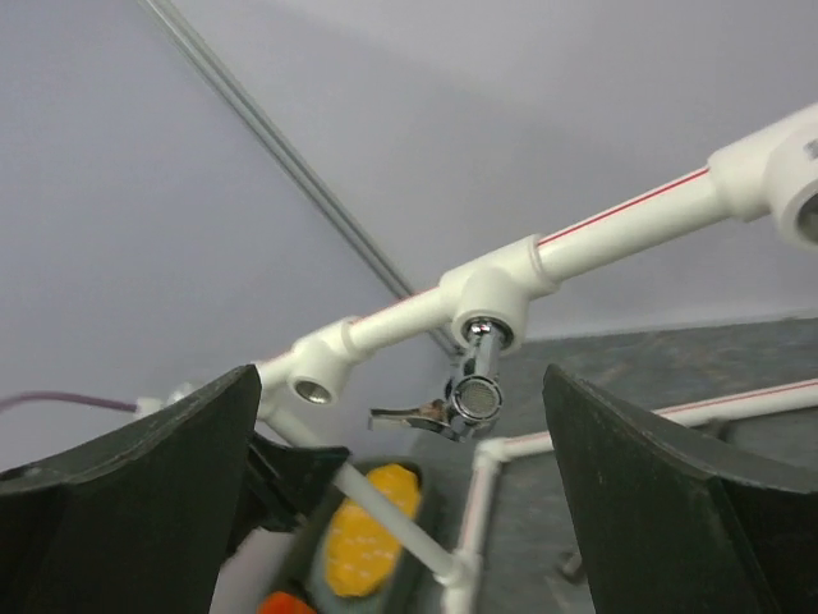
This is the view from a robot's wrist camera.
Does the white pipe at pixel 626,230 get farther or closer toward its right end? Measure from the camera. Closer.
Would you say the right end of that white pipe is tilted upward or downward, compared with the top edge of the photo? Upward.
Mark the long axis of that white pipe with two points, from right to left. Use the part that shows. 720,189 and 544,267
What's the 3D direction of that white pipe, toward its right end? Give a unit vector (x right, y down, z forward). x=0.72, y=-0.34, z=-0.60
